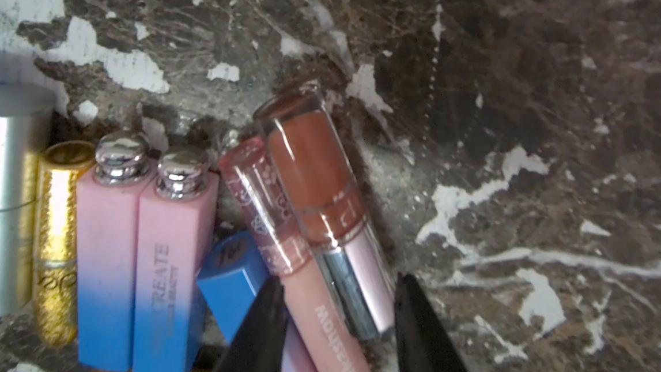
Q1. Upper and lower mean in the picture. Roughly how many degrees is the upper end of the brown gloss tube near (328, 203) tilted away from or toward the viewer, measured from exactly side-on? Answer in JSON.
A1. {"direction": "toward", "degrees": 27}

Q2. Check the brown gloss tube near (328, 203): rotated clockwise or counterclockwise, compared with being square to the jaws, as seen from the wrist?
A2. CCW

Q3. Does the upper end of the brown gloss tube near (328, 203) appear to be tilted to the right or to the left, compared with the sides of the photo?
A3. left

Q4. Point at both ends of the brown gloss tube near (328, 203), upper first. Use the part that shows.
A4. (286, 94) and (379, 334)

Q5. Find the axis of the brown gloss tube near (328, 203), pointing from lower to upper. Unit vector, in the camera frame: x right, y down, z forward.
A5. x=-0.37, y=-0.84, z=-0.40

